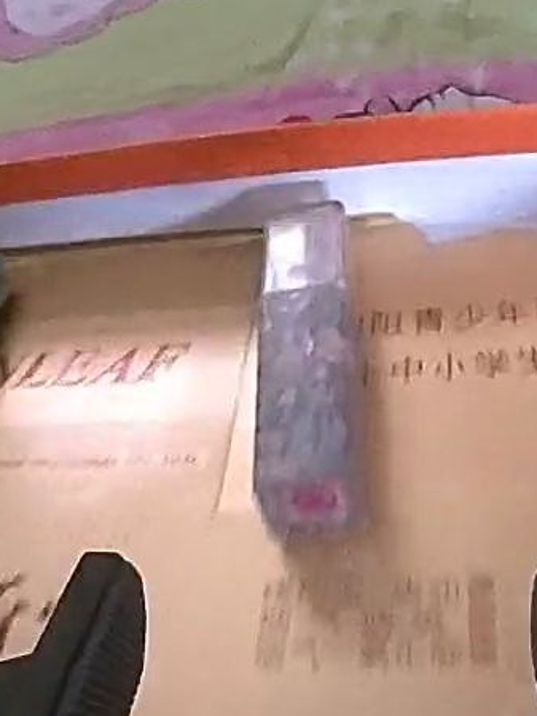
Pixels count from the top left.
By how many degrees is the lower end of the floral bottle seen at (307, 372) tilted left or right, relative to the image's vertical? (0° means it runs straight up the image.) 1 degree right.
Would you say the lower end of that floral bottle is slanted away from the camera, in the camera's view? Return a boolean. False
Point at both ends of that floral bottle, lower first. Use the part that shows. (310, 541) and (305, 203)
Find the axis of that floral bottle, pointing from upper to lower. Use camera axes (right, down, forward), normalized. [-0.01, 0.78, -0.63]
